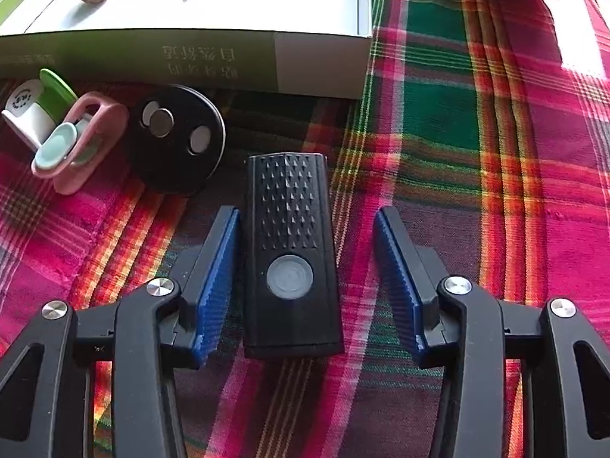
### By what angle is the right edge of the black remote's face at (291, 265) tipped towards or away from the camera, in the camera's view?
3 deg towards

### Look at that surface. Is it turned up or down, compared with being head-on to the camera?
Up

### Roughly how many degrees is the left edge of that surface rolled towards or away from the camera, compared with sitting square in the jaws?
2 deg away

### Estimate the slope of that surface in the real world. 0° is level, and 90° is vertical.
1 deg

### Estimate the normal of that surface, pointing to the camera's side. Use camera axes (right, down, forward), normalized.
x=-0.02, y=-0.36, z=-0.93

